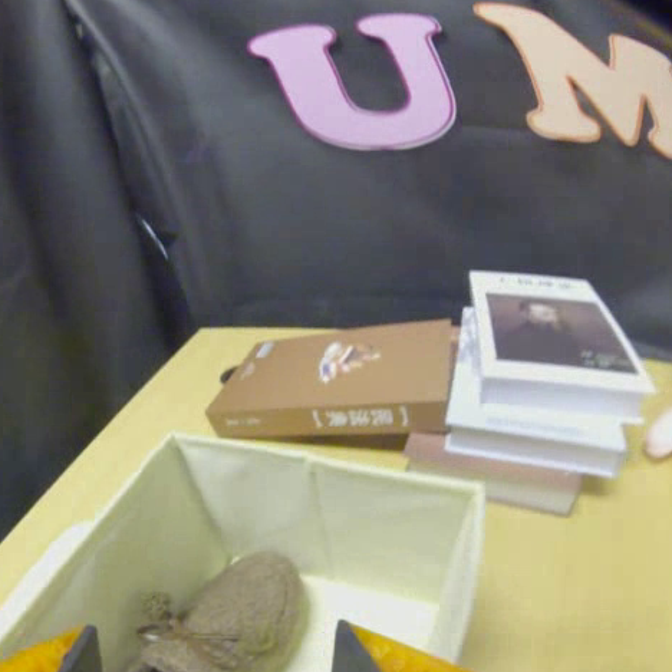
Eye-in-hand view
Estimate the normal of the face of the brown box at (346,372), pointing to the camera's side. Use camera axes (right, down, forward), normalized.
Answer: x=-0.29, y=-0.85, z=-0.43
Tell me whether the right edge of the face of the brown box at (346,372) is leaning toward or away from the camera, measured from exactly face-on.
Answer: toward
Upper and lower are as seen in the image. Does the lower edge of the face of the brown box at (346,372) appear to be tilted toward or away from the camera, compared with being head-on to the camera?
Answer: toward
